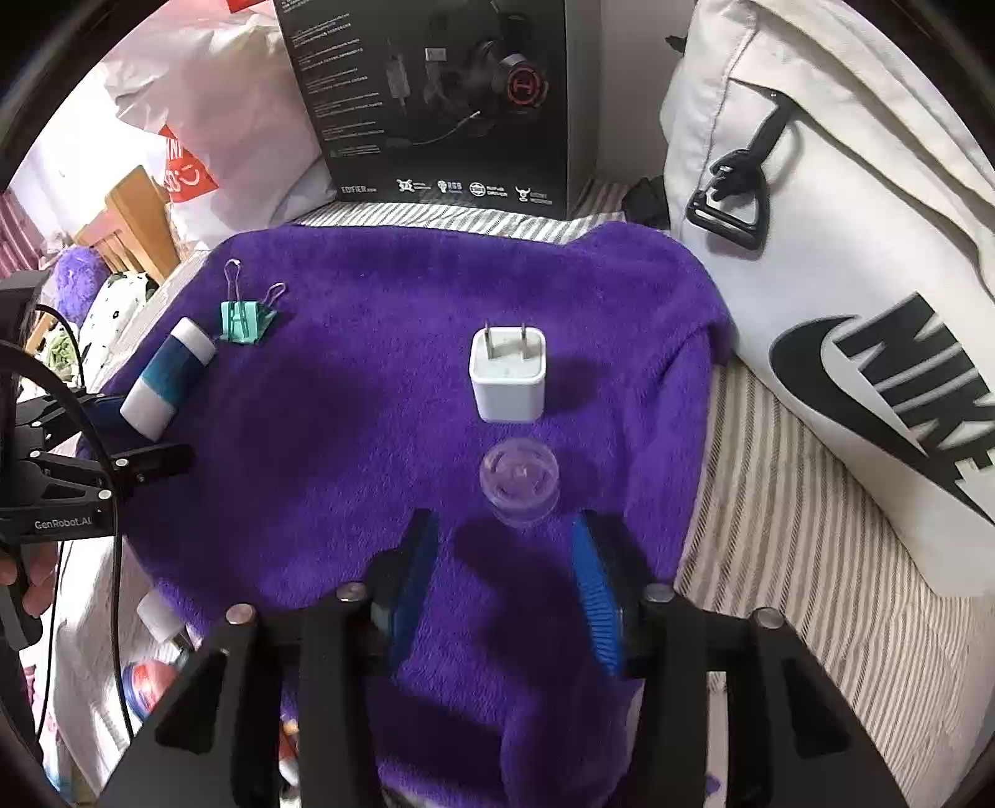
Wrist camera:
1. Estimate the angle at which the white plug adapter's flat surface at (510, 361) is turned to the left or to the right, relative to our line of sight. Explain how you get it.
Normal (right, down, forward): (-0.11, -0.50, -0.86)
Result: 6 deg left
